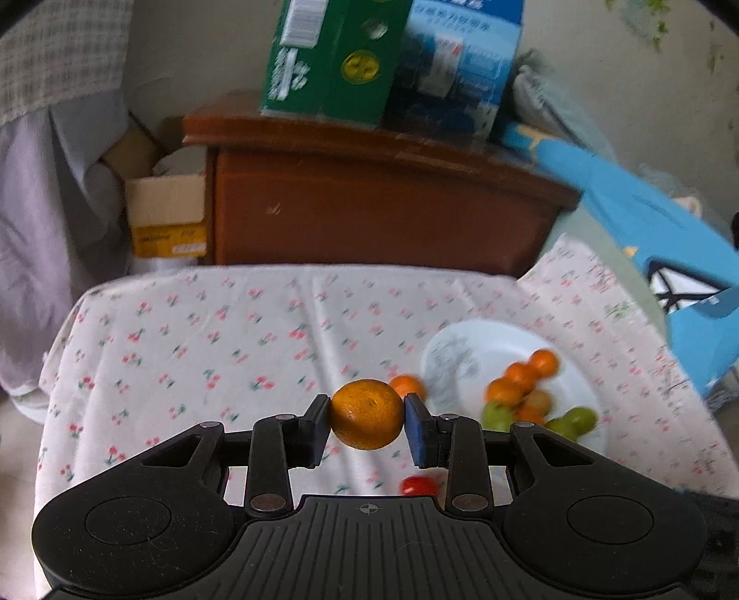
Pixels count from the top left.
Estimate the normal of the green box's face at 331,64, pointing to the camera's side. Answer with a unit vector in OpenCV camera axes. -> [0.16, 0.61, -0.78]
